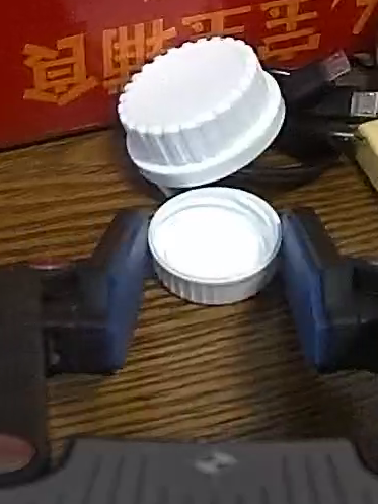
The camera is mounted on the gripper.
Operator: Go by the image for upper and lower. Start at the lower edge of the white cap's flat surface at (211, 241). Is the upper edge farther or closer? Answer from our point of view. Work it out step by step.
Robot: Normal (right, down, forward): [-0.05, -0.43, -0.90]
Result: farther
